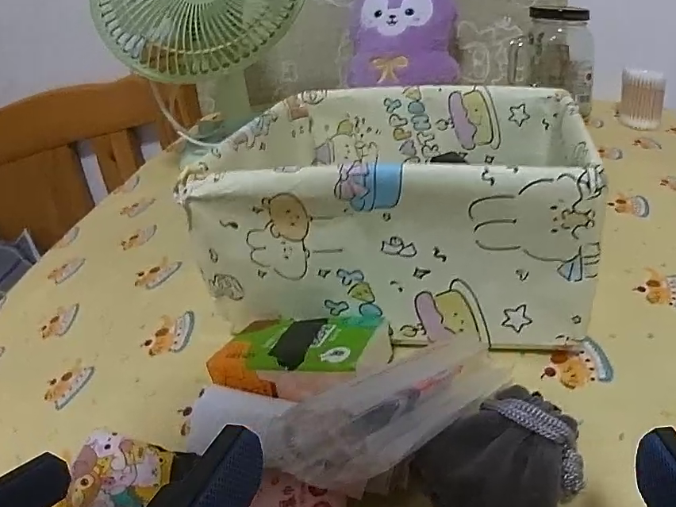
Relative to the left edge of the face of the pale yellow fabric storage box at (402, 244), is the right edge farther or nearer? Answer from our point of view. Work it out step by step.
Normal (right, down, forward): x=-0.26, y=0.54, z=-0.80
Result: nearer
